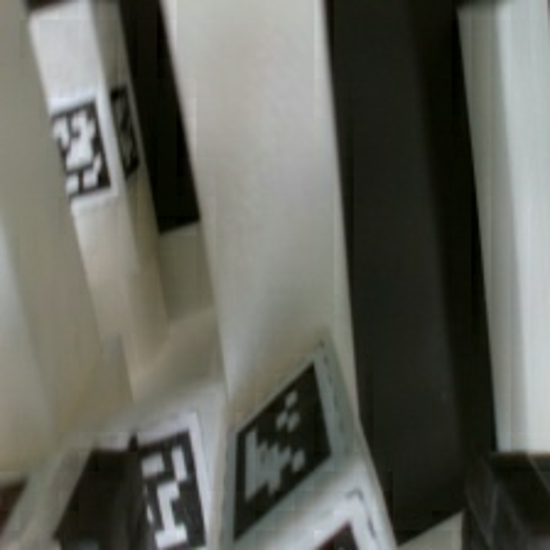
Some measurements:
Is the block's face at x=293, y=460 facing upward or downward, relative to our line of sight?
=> up
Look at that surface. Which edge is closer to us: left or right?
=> right
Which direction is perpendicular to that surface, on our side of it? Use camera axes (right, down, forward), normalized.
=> [-0.48, -0.82, -0.31]
